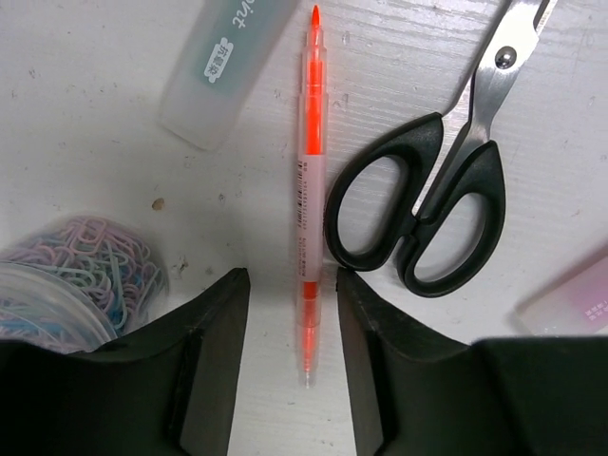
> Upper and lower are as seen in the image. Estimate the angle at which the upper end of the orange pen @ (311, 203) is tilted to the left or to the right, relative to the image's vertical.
1 degree right.
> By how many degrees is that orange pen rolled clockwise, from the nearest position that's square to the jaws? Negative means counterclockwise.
2
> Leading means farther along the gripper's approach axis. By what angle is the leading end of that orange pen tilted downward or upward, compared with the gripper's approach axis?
60 degrees up.
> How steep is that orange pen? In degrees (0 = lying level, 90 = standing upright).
0 degrees.
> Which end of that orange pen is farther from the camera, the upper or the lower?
Lower.
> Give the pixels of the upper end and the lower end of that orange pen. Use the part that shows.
(315, 6) and (306, 386)
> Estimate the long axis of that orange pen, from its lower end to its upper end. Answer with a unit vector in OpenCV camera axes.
x=0.02, y=-0.94, z=-0.35
